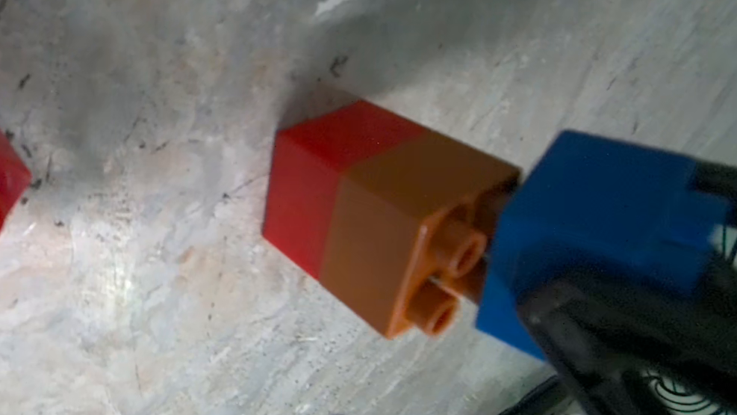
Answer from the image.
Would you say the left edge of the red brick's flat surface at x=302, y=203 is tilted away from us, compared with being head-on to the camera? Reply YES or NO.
YES
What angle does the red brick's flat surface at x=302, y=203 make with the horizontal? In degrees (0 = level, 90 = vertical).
81°
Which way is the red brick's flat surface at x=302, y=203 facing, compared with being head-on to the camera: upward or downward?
down
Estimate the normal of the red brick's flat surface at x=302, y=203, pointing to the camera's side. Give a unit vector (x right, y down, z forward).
x=-0.49, y=0.42, z=-0.76
